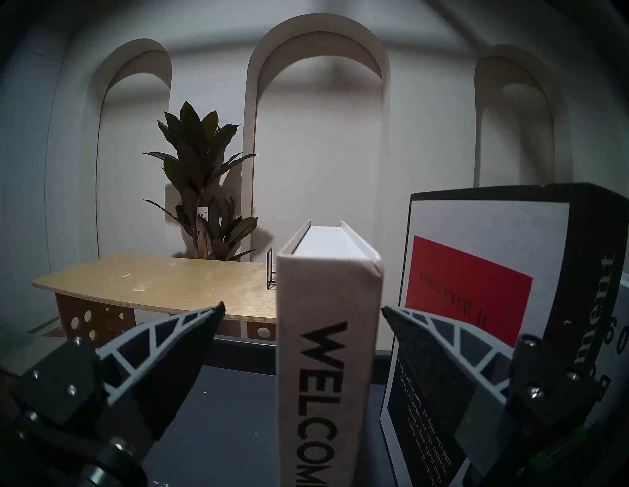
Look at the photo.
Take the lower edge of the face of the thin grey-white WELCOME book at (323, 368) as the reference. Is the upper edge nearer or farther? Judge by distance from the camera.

nearer

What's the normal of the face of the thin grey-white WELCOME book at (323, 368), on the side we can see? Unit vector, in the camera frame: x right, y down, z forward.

[-0.02, 0.16, -0.99]

